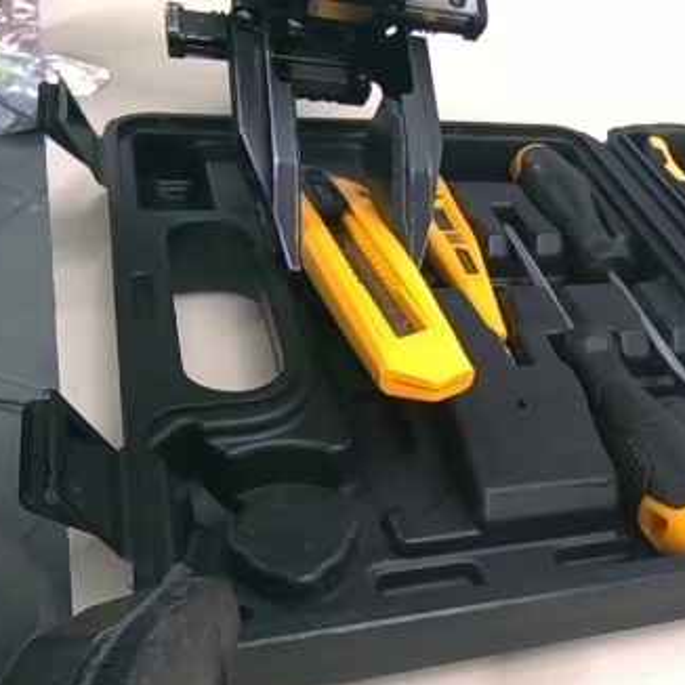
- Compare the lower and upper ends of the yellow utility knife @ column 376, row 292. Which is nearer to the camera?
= The lower end.
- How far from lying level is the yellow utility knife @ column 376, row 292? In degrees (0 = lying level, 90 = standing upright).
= 6°.
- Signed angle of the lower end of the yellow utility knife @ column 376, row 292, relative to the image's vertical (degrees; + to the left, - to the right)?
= -31
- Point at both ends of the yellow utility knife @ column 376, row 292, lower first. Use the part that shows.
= column 443, row 403 and column 303, row 172
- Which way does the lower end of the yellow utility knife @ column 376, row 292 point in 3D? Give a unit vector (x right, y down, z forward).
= (0.26, 0.51, -0.82)
